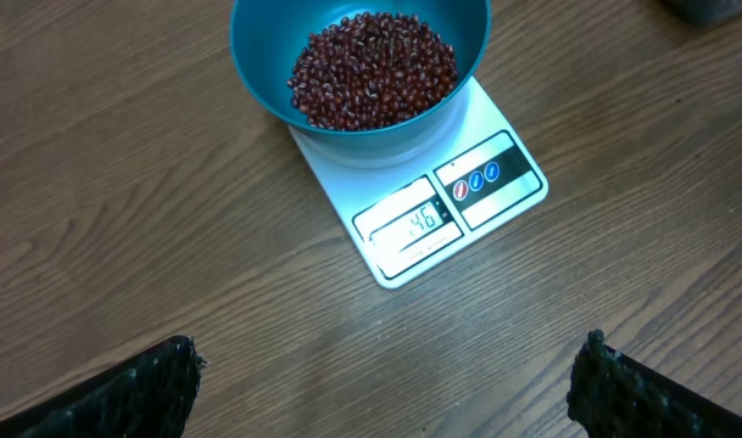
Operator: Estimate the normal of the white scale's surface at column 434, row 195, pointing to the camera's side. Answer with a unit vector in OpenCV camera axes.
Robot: [-0.07, -0.17, -0.98]
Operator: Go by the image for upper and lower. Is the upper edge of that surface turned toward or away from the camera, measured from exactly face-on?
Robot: Away from the camera.
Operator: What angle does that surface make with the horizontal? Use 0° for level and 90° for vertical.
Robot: 6°.
